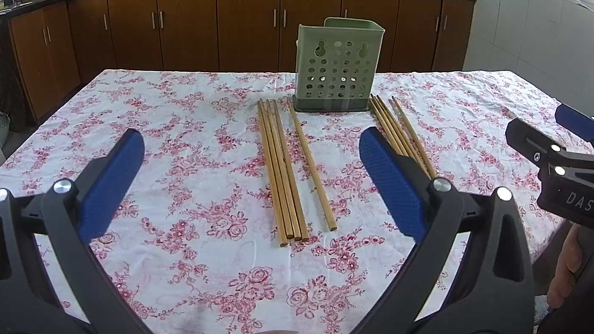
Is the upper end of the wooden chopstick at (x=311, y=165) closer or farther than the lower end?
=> Farther.
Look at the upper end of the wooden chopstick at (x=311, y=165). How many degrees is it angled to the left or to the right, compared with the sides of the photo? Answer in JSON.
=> {"direction": "left", "degrees": 19}
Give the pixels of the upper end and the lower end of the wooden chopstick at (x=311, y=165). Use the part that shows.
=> (x=288, y=99) and (x=333, y=230)
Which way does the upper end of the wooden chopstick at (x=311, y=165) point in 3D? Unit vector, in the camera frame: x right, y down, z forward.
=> (-0.20, -0.70, 0.69)
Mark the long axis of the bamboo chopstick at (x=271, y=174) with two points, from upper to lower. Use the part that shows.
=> (x=257, y=100) and (x=284, y=246)
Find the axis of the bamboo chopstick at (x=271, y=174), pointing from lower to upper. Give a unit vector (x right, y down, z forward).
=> (-0.21, -0.69, 0.69)
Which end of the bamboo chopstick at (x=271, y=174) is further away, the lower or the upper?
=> Upper.
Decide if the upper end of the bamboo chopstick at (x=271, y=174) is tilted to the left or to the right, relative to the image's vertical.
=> Left.
